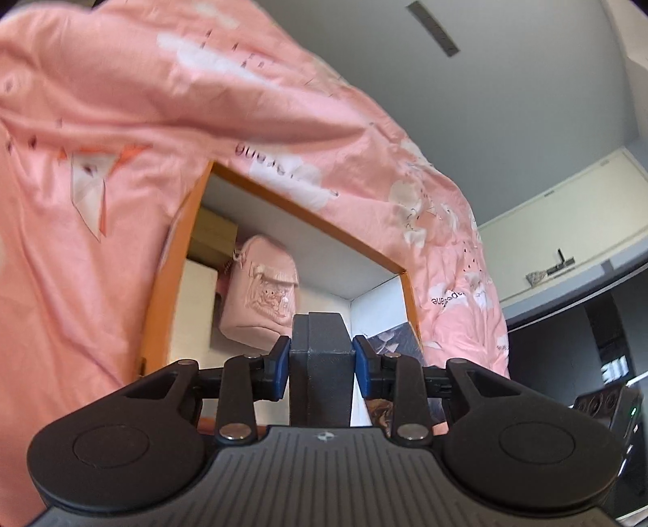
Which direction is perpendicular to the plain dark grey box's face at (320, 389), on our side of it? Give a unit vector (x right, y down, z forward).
x=0.01, y=0.14, z=-0.99
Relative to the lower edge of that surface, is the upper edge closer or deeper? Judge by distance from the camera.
closer
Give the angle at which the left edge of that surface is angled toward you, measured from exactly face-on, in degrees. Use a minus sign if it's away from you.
0
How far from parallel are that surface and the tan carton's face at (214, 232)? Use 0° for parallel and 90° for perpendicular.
56°
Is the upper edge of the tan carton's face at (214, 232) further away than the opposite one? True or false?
true
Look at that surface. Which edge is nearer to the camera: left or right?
left
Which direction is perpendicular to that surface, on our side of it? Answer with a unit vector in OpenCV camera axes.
x=0.70, y=-0.37, z=-0.61
